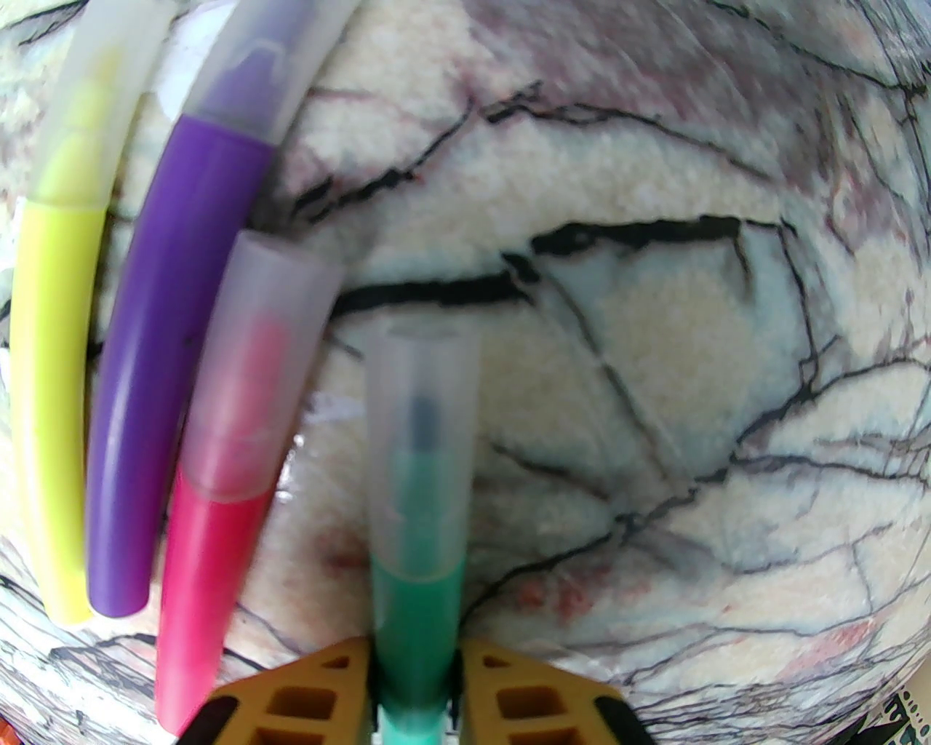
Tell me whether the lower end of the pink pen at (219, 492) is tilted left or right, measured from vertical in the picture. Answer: left
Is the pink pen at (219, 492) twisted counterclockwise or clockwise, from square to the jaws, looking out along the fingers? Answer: clockwise
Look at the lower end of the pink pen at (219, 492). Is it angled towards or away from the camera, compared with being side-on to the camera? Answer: away
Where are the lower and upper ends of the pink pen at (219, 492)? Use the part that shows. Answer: (178, 734) and (297, 246)
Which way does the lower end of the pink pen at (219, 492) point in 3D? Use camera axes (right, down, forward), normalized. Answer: (-0.42, 0.88, 0.22)
